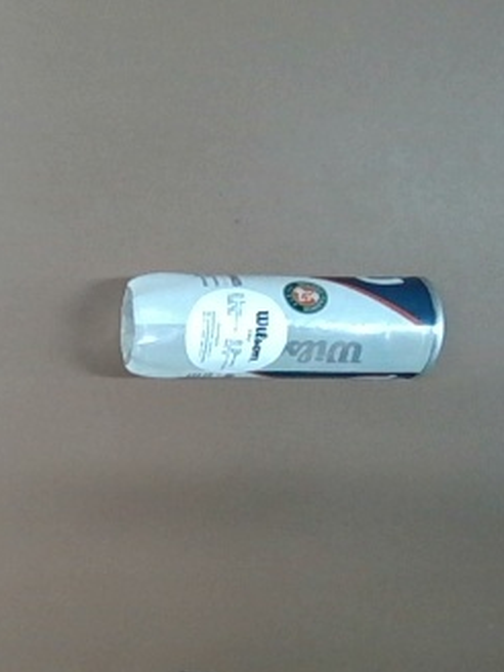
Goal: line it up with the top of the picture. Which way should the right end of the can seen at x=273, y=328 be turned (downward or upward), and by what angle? turn it 1° upward
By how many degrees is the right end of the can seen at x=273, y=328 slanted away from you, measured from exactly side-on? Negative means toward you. 20
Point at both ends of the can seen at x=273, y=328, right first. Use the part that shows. x=443, y=332 and x=121, y=324
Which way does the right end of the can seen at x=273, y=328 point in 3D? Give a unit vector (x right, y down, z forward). x=0.95, y=0.04, z=0.31
